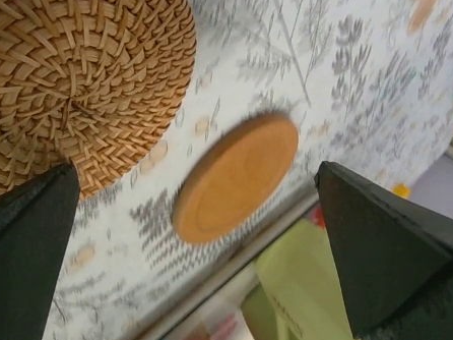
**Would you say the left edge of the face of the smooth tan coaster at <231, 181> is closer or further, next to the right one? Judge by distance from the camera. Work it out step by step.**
Normal (right, down, forward): x=0.65, y=0.62, z=-0.44
Result: Closer

